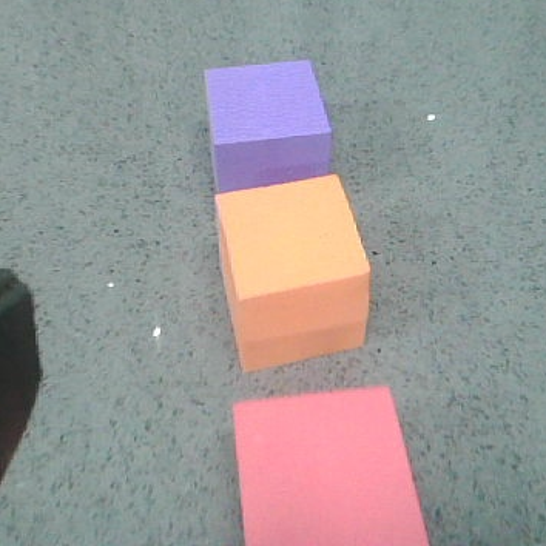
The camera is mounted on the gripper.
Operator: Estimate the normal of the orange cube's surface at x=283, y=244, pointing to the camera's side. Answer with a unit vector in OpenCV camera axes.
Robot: [-0.02, -0.59, -0.81]
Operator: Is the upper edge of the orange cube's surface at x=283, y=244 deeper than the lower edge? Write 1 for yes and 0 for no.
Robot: 1
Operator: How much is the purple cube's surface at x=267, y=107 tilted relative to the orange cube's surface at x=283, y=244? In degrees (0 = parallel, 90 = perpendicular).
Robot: 2 degrees.
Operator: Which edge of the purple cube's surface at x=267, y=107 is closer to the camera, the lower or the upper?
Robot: Lower.
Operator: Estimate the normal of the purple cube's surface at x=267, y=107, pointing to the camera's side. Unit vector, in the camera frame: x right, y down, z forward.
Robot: [0.00, -0.57, -0.82]
